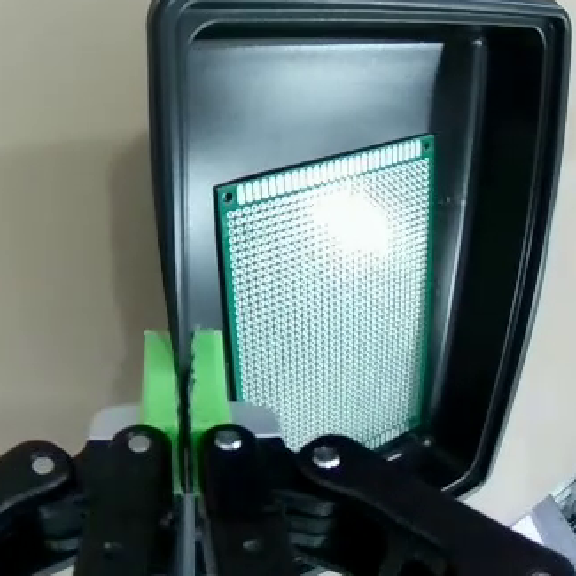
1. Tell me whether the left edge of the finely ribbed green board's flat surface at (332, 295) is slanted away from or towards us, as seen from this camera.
towards
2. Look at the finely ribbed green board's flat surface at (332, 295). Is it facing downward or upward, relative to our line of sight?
down
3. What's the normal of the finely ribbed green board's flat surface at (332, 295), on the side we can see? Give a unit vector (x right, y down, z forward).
x=0.53, y=0.36, z=-0.77
